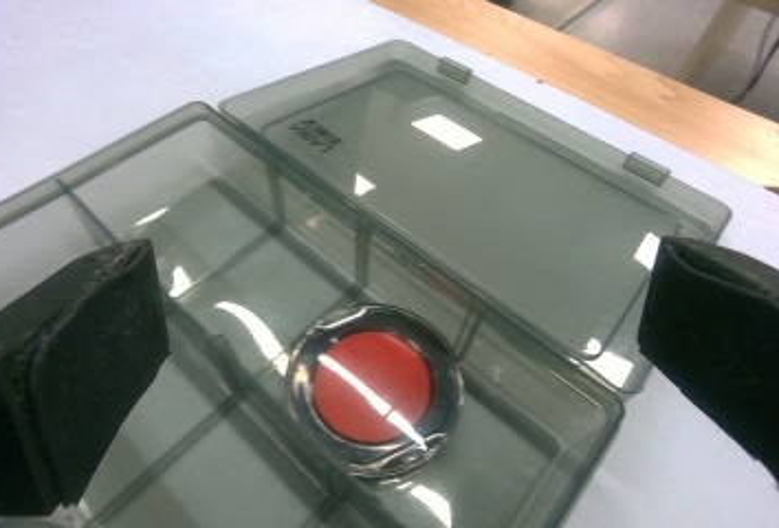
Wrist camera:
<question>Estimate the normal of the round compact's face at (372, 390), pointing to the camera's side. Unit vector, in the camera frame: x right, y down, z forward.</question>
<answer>x=0.08, y=-0.60, z=-0.80</answer>
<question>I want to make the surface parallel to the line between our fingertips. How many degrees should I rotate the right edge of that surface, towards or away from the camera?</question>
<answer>turn it 2 degrees towards the camera</answer>
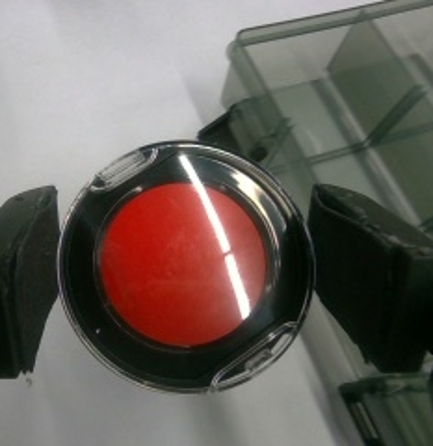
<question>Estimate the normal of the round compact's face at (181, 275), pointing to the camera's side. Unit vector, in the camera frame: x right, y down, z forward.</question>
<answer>x=0.15, y=-0.22, z=-0.96</answer>
